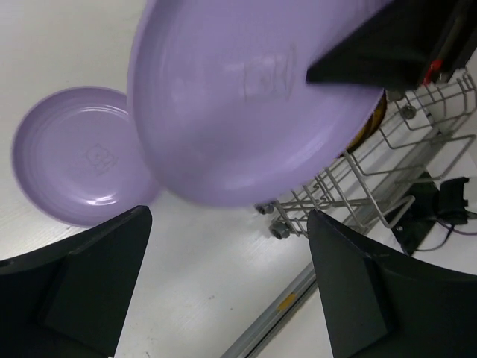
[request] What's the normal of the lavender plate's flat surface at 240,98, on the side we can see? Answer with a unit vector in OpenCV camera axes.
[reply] [0.50, 0.53, -0.69]
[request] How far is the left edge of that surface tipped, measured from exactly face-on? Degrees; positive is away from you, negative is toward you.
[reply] -32
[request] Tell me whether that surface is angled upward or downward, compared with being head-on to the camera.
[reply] down
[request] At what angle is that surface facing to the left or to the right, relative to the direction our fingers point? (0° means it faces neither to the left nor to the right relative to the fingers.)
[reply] 31° right
